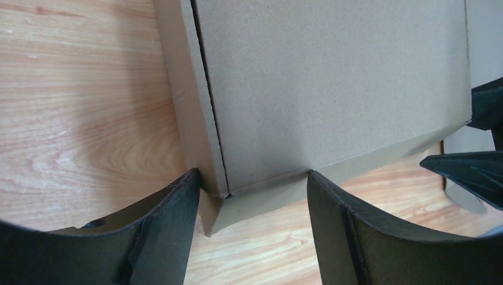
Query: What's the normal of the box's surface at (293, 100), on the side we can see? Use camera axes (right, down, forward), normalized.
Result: (0.44, 0.00, -0.90)
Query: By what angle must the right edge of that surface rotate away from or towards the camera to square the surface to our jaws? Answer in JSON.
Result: {"turn": "towards", "degrees": 26}
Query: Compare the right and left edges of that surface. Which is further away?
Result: The right edge
